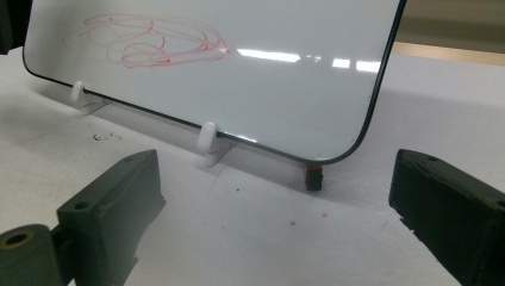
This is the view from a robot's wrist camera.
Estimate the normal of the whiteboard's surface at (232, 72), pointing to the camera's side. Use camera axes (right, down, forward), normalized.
[-0.40, -0.03, -0.91]

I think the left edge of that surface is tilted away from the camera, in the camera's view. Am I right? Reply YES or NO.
YES

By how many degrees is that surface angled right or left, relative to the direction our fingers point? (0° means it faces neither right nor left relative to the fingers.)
25 degrees left

